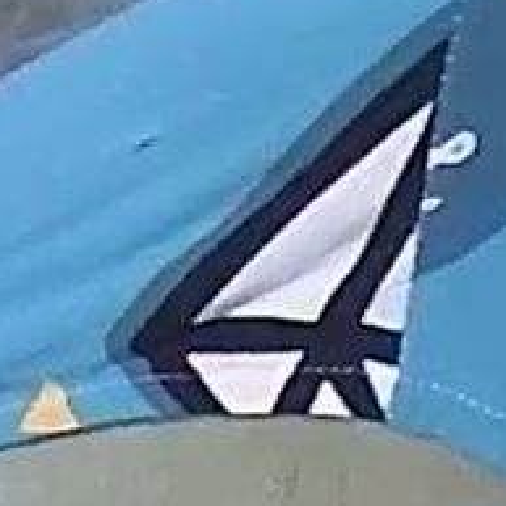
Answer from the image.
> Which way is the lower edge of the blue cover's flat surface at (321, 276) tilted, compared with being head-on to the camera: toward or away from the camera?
Away
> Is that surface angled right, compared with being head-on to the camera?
No
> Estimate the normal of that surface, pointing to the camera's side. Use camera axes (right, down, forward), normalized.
[-0.54, 0.24, -0.81]
